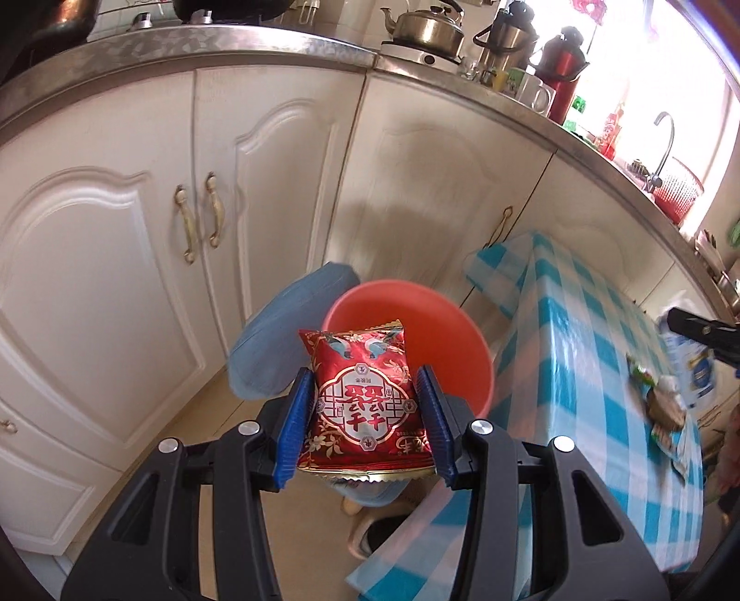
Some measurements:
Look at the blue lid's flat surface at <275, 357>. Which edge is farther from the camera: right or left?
right
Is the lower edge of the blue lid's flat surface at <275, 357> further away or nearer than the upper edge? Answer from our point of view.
further away
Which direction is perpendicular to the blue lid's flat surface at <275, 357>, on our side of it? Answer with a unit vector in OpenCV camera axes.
[0.74, 0.23, -0.64]
